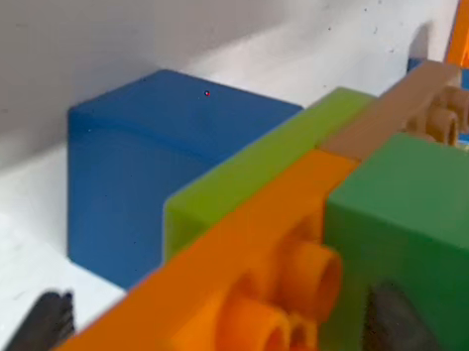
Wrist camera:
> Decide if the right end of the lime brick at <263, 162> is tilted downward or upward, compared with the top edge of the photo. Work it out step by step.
Ends: right <367, 89>; left <155, 238>
Result: upward
